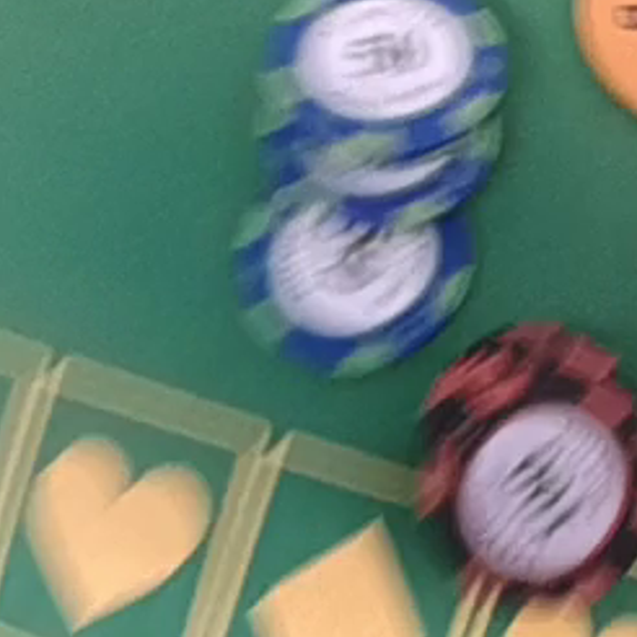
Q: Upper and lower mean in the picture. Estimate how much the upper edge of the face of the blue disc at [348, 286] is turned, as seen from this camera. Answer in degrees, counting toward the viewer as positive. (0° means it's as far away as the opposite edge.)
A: -9
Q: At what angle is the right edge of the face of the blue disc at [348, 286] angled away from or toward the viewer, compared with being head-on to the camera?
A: toward the viewer by 2 deg
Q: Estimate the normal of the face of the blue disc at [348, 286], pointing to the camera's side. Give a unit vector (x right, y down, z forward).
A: [-0.06, -0.12, -0.99]
